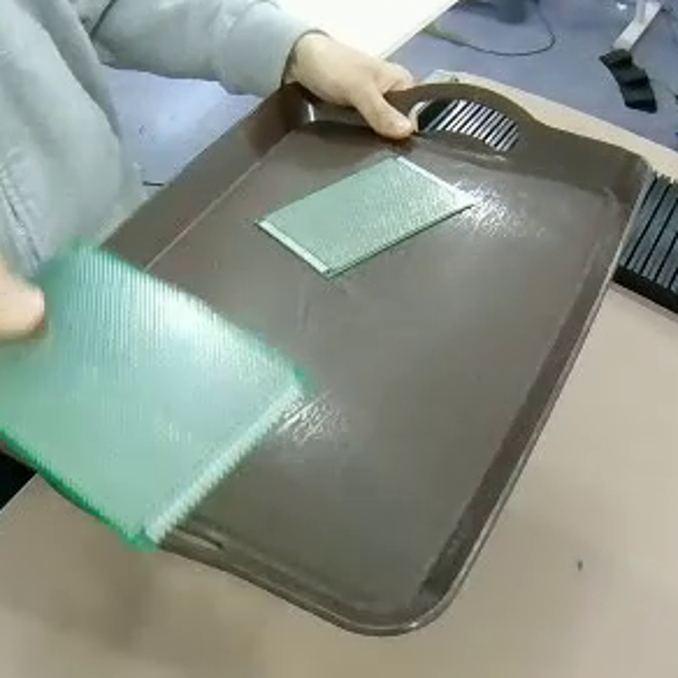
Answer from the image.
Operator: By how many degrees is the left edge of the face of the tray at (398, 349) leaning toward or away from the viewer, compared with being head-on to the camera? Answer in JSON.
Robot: {"direction": "away", "degrees": 7}
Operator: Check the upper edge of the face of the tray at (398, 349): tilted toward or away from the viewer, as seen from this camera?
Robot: away
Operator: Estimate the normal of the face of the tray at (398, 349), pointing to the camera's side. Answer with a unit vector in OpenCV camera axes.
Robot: (-0.14, -0.70, -0.70)
